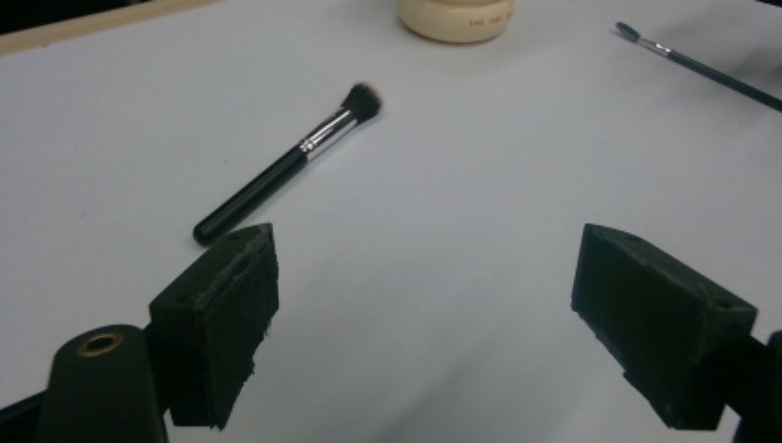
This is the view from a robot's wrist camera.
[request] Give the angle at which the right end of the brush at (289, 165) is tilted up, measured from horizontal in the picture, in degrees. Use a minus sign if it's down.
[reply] 40
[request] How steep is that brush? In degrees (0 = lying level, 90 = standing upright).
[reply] 0 deg
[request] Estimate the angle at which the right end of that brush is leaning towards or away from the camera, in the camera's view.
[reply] 33 deg away
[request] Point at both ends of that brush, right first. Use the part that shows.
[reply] (376, 93) and (197, 241)
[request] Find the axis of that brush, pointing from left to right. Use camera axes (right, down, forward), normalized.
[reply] (0.52, -0.63, 0.57)
